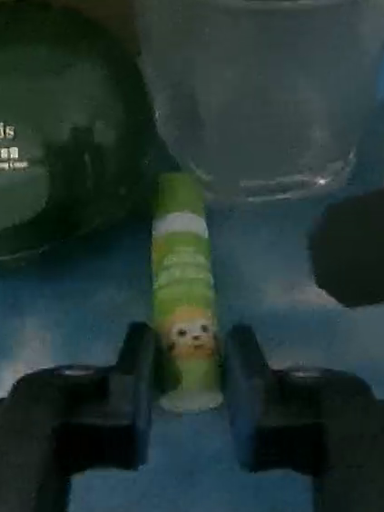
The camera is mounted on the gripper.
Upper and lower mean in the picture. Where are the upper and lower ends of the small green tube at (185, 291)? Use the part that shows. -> (176, 170) and (194, 412)
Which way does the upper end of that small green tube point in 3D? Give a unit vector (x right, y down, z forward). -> [-0.07, -0.84, 0.54]
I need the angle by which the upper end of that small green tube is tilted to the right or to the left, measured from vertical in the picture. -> Left by 4°
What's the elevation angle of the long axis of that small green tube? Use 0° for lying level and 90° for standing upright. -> 1°
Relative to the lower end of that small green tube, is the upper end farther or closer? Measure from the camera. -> Farther
